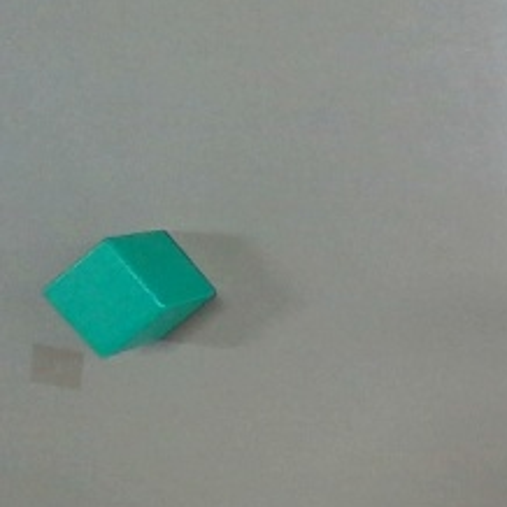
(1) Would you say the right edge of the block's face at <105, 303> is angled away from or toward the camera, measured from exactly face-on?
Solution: toward
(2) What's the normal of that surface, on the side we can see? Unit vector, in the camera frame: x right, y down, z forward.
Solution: x=-0.45, y=0.14, z=-0.88
